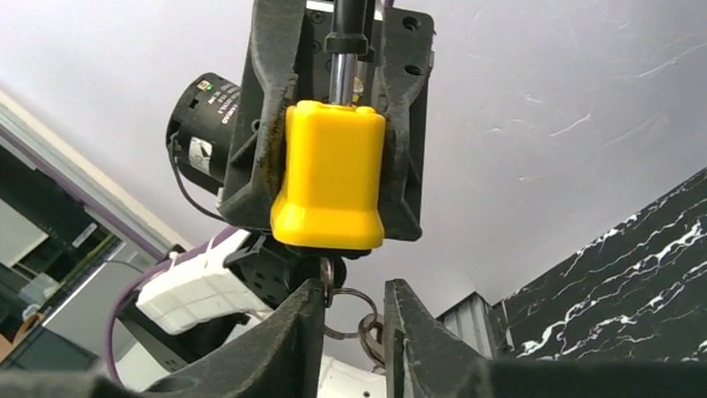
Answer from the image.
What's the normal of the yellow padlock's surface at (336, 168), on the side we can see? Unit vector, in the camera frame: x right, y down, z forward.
(0.08, 0.16, -0.98)
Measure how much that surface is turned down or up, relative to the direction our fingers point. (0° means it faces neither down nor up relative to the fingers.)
37° up
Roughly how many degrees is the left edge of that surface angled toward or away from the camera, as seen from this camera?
3° toward the camera
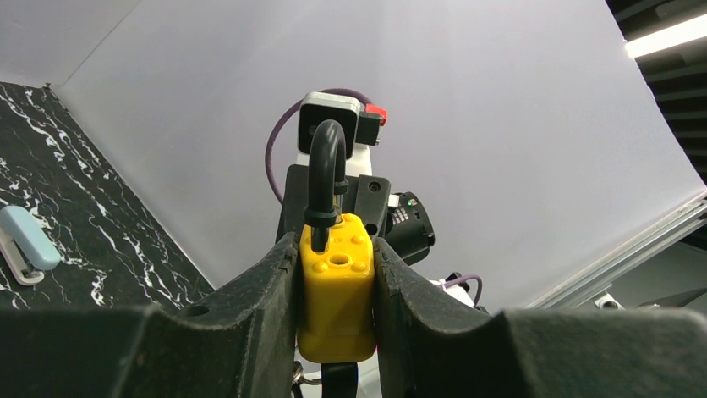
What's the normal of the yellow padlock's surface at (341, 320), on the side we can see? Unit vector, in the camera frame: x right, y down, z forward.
(0.10, 0.31, -0.95)
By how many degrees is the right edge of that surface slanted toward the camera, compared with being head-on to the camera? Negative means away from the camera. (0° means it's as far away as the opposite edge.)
-5
